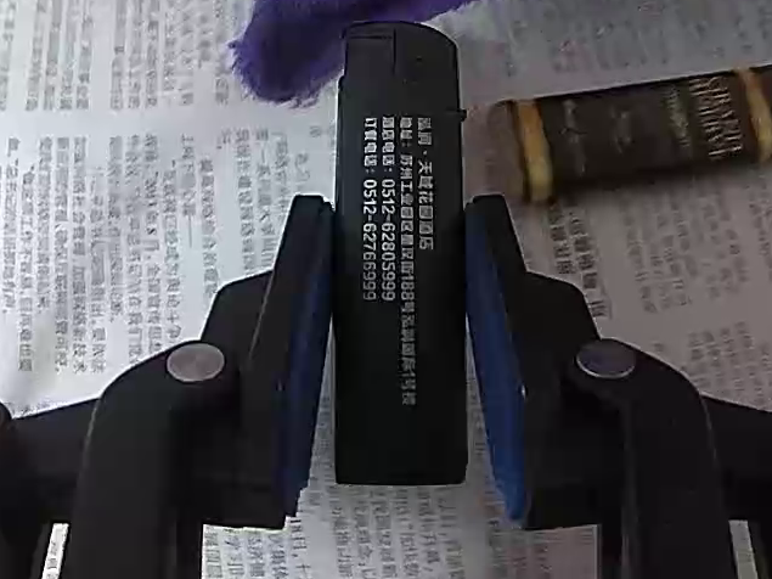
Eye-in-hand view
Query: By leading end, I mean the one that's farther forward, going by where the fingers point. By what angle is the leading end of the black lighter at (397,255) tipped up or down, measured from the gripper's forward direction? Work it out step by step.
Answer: Ends: upper (398,23); lower (396,486)
Axis, lower to upper (right, down, forward): [0.01, -0.99, 0.12]
Fingers: [0.00, -0.58, 0.82]
Result: 48° up
